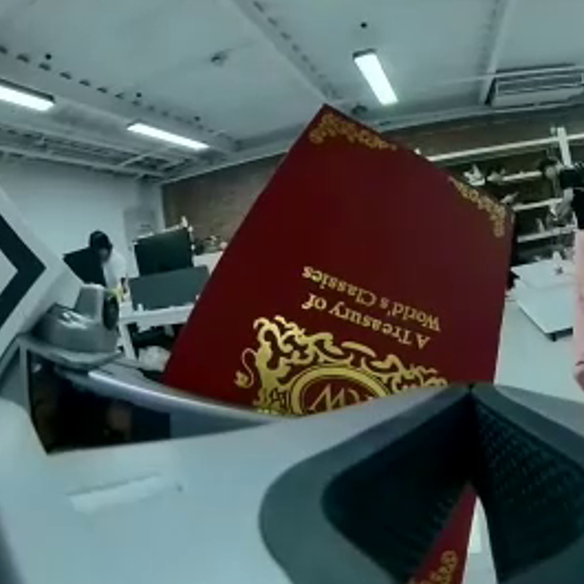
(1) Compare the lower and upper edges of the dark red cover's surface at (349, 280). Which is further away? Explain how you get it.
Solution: Normal (right, down, forward): (0.05, -0.19, -0.98)
Result: Upper
